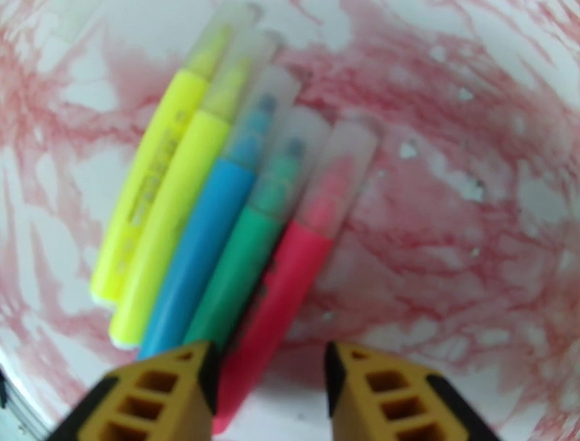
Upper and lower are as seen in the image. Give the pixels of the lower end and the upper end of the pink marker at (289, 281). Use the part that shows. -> (207, 429) and (363, 124)
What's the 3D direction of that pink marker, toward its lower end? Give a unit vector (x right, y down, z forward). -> x=-0.44, y=0.90, z=-0.01
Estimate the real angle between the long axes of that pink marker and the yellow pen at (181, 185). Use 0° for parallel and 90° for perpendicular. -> 2°.
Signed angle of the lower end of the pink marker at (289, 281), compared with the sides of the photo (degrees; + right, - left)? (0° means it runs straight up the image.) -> -27
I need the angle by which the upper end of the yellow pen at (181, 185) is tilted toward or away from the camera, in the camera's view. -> 5° toward.
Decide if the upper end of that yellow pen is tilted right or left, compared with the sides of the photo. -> Right.
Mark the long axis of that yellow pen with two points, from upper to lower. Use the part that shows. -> (261, 29) and (124, 350)
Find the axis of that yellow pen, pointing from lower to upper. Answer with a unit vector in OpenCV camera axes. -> x=0.41, y=-0.91, z=-0.02
